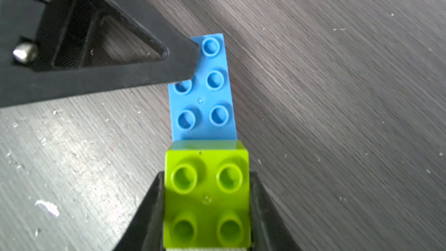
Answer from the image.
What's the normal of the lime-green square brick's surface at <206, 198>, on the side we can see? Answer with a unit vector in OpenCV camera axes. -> [0.00, 0.06, -1.00]
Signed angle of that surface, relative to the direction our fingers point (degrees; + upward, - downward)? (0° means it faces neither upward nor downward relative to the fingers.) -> 39
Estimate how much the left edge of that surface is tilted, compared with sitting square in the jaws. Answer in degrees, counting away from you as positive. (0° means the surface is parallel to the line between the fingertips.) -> 2
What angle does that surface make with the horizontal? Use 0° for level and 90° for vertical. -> 2°
